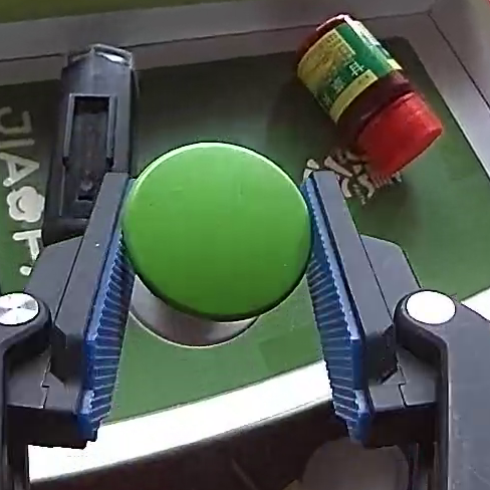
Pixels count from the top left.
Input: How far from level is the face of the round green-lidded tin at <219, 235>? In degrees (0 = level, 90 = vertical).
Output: 8 degrees
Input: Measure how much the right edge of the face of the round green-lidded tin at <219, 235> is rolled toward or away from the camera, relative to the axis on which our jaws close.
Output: 10 degrees away from the camera
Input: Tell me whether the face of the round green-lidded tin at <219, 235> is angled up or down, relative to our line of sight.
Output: Up
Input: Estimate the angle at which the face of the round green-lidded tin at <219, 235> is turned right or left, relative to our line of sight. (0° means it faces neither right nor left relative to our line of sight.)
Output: 11 degrees right
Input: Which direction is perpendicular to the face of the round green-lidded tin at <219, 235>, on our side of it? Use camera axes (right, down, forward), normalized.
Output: x=0.22, y=-0.28, z=-0.93
